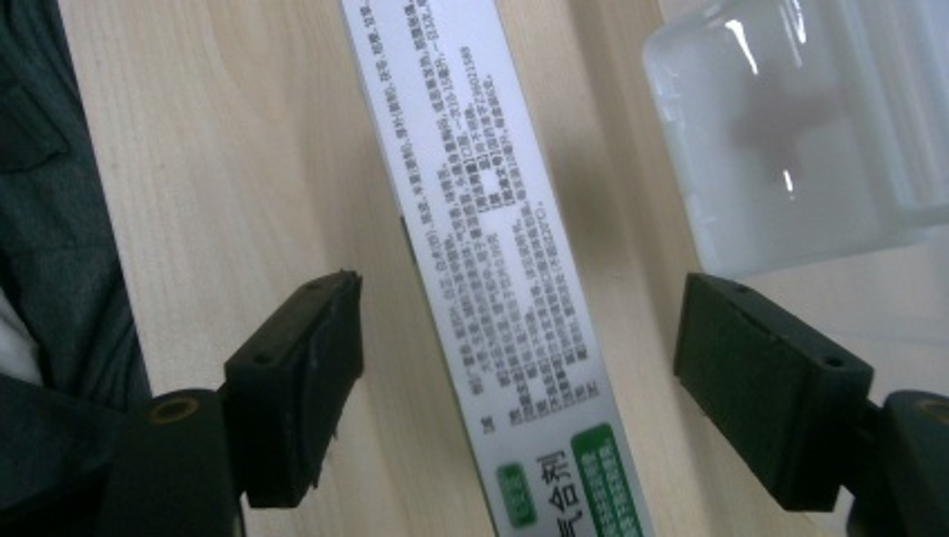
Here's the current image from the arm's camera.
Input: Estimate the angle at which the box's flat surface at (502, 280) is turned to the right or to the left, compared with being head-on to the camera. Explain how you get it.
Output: Normal (right, down, forward): [0.09, 0.00, -1.00]
Result: right by 8°
